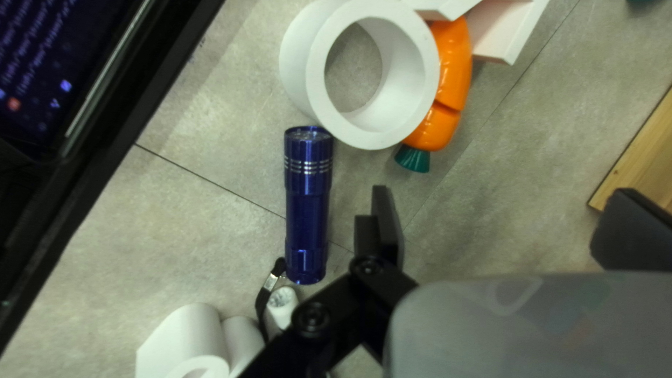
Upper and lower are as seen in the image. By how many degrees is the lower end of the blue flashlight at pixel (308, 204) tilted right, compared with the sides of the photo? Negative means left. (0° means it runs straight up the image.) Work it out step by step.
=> Ends: lower (306, 284); upper (310, 126)
Result: -2
